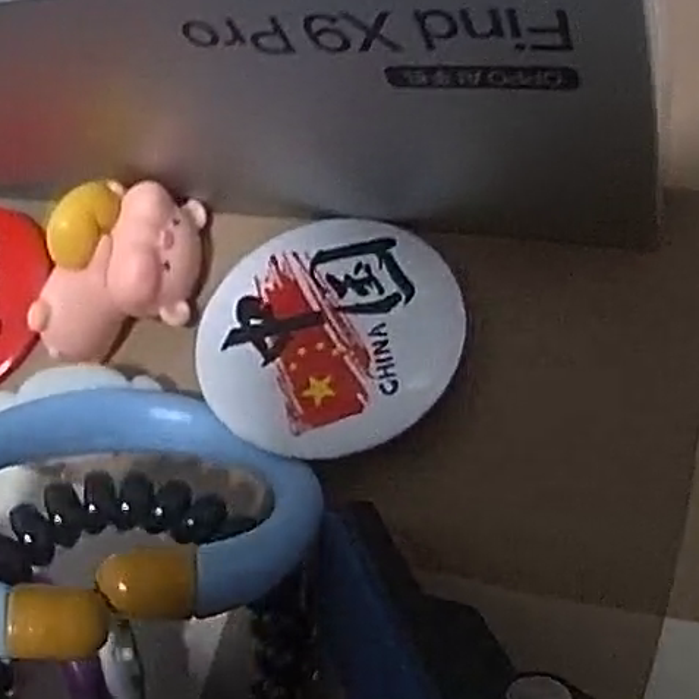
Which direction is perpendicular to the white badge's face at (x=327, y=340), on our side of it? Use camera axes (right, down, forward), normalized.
(-0.14, -0.42, -0.90)
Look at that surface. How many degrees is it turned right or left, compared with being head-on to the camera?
10° left
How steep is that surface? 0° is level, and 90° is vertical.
10°
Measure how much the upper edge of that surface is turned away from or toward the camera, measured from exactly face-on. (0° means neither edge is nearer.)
26° away
